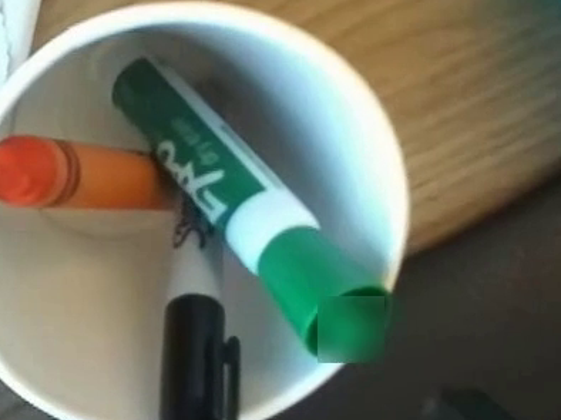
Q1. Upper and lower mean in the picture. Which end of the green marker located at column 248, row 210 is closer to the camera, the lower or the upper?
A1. lower

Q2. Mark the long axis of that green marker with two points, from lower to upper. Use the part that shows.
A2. column 378, row 355 and column 123, row 69

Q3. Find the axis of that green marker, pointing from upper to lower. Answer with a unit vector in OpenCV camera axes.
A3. [0.49, 0.55, -0.68]

